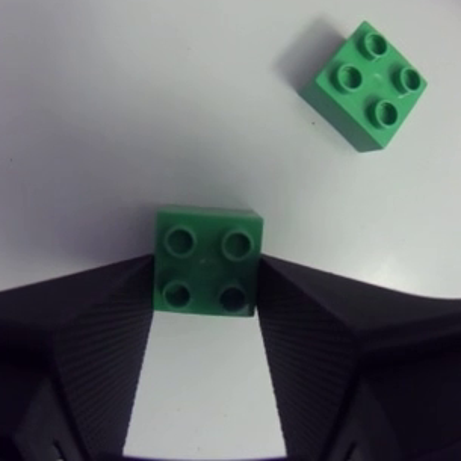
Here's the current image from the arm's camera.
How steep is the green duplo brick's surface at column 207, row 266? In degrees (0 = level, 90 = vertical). 1°
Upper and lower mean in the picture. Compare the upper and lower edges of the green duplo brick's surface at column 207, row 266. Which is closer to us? Upper
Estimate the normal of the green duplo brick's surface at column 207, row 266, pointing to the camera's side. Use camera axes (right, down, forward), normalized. x=0.04, y=0.17, z=-0.99
